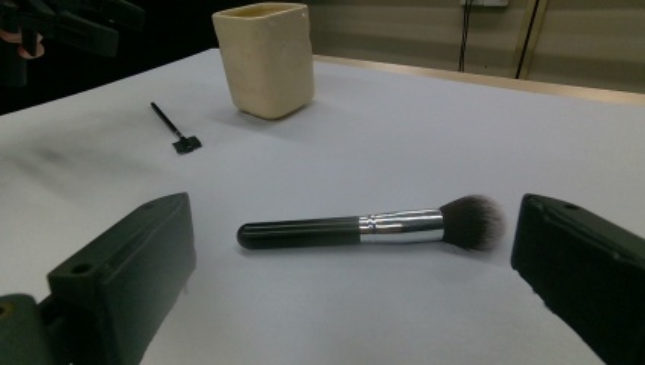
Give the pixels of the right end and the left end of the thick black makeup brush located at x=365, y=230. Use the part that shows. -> x=503, y=221 and x=238, y=237
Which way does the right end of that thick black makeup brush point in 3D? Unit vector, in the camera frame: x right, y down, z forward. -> (0.99, -0.07, -0.10)
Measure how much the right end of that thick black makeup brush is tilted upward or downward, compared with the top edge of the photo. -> 3° up
